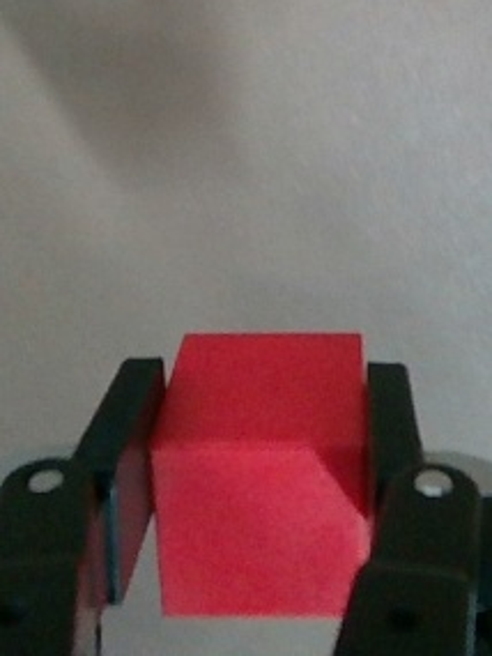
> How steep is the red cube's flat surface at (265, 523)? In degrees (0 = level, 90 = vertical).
7 deg
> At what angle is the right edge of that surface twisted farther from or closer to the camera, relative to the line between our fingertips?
closer to the camera by 2 deg
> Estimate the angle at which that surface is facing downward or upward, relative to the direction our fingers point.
downward by 8 deg
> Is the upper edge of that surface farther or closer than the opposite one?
closer
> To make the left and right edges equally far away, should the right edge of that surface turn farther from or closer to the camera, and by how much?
turn it farther from the camera by 6 deg
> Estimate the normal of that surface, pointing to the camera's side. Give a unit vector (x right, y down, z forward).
x=-0.11, y=0.44, z=-0.89
